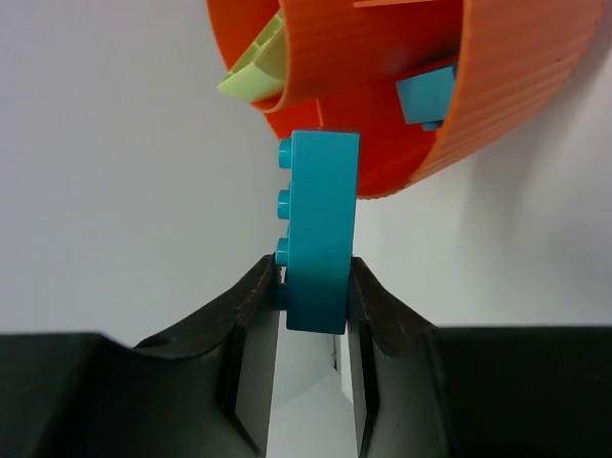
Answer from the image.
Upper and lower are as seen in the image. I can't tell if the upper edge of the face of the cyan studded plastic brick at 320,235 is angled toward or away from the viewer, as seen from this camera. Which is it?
toward
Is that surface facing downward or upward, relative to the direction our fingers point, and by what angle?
38 degrees up
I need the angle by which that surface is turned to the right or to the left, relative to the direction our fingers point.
1 degree left
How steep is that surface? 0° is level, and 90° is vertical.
59 degrees
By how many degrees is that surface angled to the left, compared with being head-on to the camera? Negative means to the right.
2
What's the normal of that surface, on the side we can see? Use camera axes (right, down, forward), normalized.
[-0.07, 0.24, -0.97]
